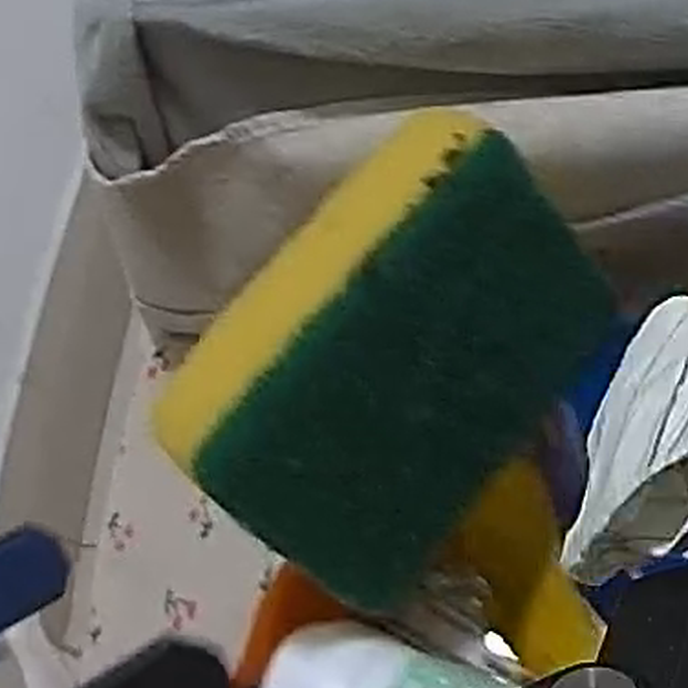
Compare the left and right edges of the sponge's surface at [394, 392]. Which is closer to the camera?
The left edge
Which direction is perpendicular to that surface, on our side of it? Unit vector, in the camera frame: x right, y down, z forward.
(0.30, 0.35, -0.89)
